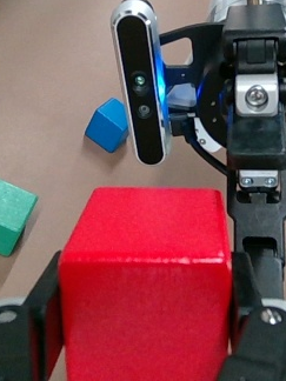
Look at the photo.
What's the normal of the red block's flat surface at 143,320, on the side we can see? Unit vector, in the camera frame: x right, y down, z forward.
(-0.05, 0.34, -0.94)
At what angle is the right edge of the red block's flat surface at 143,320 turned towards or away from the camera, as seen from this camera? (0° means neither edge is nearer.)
Towards by 3 degrees.
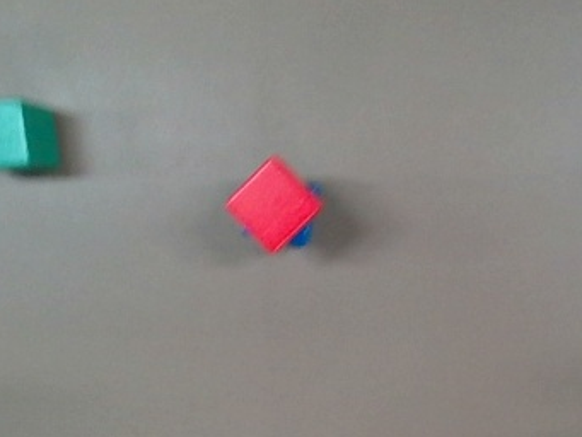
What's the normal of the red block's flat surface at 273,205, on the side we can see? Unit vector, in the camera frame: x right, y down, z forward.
(-0.20, -0.09, -0.98)
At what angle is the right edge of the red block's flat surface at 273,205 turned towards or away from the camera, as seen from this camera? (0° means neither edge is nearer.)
Towards by 13 degrees.
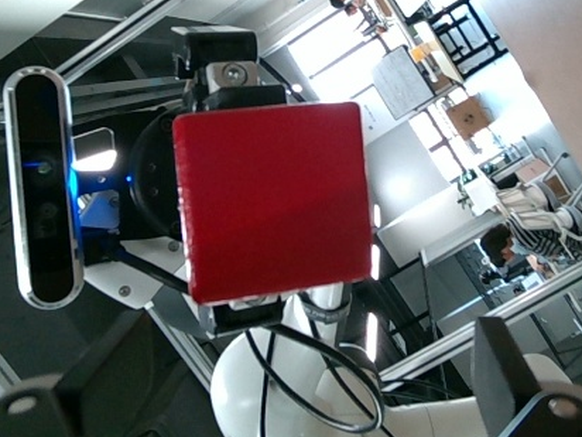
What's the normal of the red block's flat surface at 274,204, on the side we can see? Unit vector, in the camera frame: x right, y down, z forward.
(0.14, 0.15, -0.98)
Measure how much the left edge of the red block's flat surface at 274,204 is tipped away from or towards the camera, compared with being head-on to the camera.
Towards by 6 degrees.
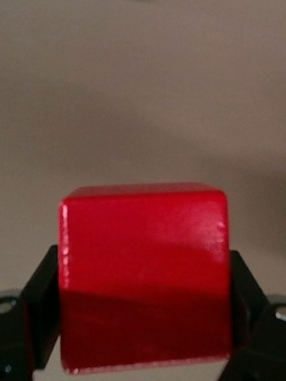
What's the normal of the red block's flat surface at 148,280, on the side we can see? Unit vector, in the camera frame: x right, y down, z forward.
(-0.02, 0.09, -1.00)
